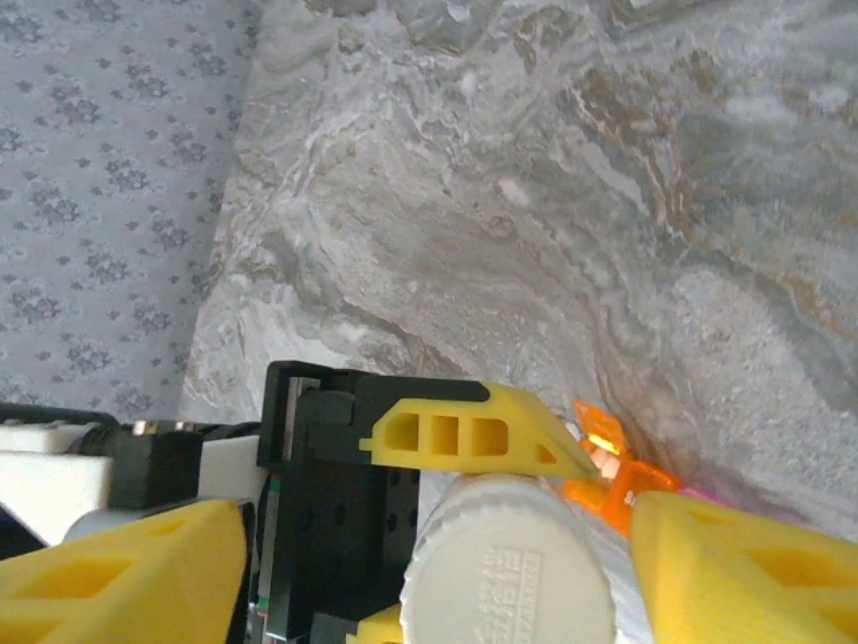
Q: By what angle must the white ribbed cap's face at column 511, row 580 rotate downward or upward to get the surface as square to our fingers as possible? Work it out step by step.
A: Normal (right, down, forward): x=-0.14, y=-0.14, z=-0.98
Fingers: x=0.00, y=-0.43, z=0.91
Result: turn it 33° down
